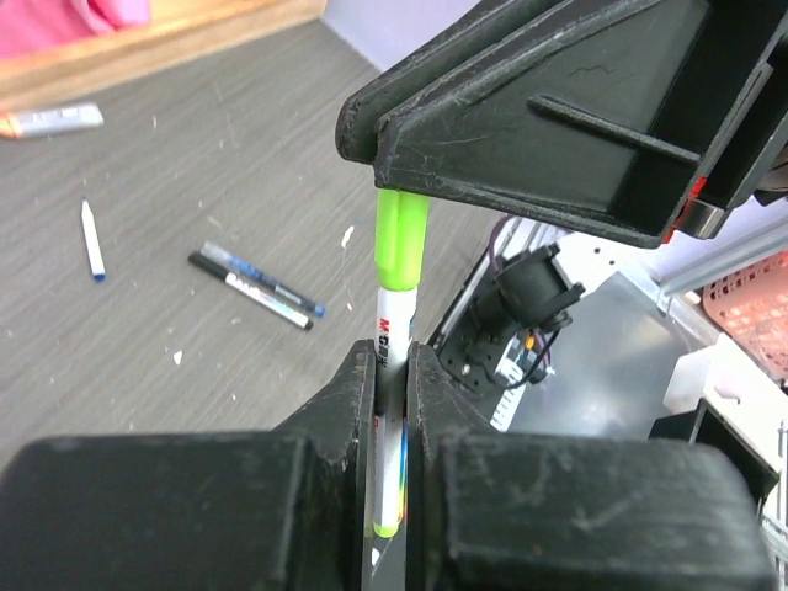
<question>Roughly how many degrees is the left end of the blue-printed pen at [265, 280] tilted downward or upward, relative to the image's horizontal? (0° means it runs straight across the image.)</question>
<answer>30° up</answer>
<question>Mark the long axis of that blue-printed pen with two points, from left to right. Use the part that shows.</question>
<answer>[204, 244] and [324, 314]</answer>
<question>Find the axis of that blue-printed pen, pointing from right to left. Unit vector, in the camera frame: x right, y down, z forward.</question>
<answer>(-0.84, -0.51, -0.19)</answer>
